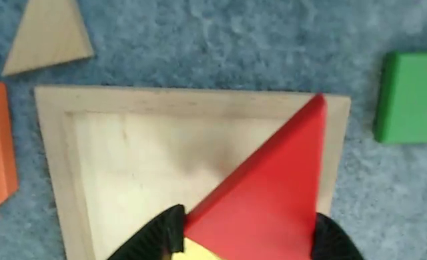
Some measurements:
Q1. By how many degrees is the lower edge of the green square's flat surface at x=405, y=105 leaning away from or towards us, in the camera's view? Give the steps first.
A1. Normal (right, down, forward): (0.00, 0.26, -0.97)
Result: Away from us by 14°

